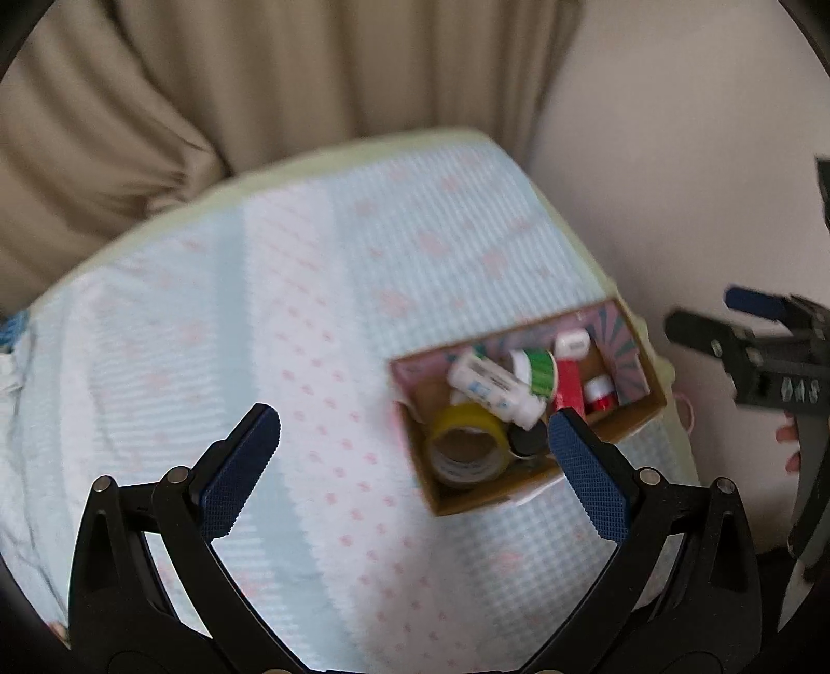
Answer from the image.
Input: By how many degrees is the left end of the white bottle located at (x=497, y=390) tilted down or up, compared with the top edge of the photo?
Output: 34° up
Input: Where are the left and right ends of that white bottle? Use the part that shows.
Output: (x=454, y=362) and (x=539, y=419)
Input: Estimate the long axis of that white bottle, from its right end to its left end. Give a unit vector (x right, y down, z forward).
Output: x=-0.81, y=-0.56, z=0.20
